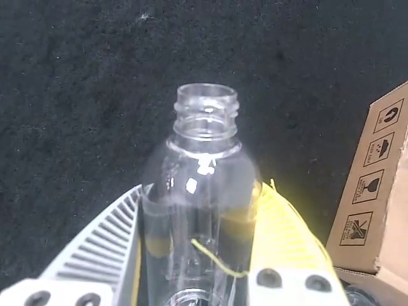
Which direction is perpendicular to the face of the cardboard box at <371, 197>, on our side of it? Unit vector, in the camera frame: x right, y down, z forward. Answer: x=-0.85, y=-0.51, z=-0.11
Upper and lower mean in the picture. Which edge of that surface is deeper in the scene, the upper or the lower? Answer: upper
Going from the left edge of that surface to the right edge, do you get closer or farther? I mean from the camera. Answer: closer
